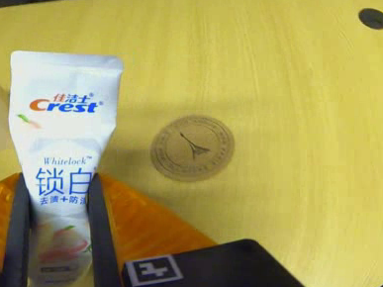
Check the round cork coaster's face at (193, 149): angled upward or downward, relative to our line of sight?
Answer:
up
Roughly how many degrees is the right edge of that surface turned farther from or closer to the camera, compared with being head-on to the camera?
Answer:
2° closer
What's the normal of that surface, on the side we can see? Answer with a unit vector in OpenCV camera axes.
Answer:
x=-0.04, y=-0.46, z=-0.89
